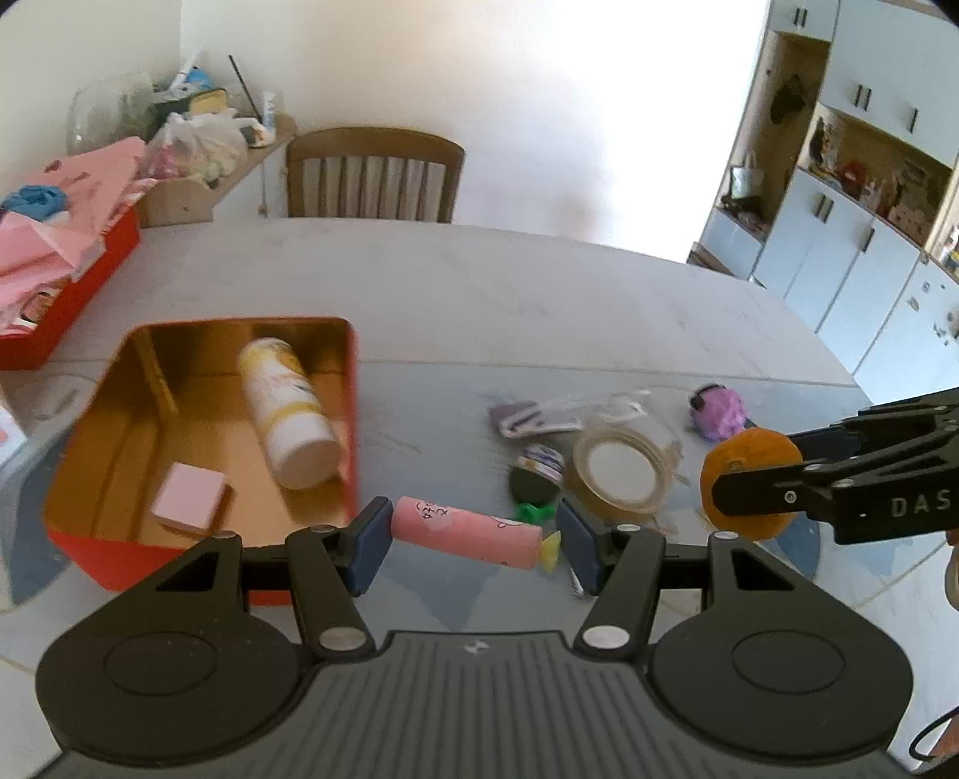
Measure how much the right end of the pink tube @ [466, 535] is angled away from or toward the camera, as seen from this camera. 0 deg.
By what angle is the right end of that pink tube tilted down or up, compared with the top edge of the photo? 13 deg down.
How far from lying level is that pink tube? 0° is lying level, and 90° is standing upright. 1 deg.
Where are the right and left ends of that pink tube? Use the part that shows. [541, 552] and [391, 516]
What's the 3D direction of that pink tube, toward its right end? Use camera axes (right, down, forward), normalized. (0.97, 0.23, -0.04)
